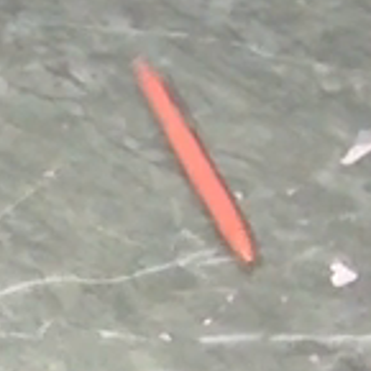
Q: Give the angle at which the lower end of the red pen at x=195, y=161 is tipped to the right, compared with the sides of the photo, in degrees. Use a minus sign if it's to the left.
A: 30
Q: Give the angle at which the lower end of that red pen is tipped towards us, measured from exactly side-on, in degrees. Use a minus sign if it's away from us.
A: 39
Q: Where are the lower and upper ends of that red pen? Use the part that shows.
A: x=253, y=264 and x=137, y=59
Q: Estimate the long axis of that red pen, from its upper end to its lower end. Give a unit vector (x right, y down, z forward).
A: (0.38, 0.70, -0.61)
